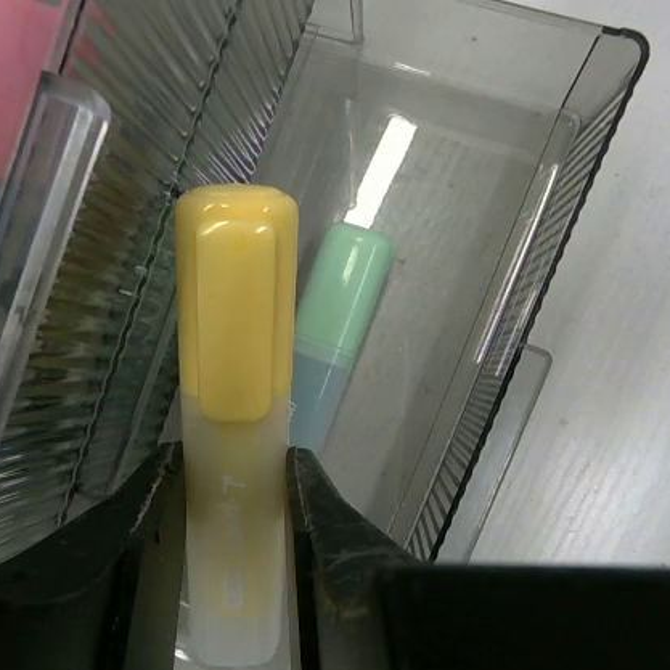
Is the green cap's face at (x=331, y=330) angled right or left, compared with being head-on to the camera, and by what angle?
4° left
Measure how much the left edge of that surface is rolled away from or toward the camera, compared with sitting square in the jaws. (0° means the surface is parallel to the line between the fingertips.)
10° away from the camera
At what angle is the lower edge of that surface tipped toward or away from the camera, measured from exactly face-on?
3° toward the camera
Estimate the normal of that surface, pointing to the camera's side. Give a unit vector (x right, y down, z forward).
(-0.07, -0.04, -1.00)
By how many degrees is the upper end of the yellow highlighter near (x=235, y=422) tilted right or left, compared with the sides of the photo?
0°
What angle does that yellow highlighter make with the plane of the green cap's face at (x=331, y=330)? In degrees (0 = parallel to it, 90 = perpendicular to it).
24°
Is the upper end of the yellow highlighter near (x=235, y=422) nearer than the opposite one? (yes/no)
yes
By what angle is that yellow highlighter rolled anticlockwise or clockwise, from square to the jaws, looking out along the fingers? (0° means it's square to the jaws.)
1° clockwise
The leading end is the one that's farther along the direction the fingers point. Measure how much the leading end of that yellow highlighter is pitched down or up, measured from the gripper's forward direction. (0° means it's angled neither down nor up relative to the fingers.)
66° up
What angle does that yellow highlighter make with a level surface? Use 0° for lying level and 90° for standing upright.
24°
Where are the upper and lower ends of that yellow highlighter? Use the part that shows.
(x=234, y=185) and (x=237, y=666)
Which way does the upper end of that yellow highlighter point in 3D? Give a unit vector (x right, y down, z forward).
(0.06, -0.93, -0.37)
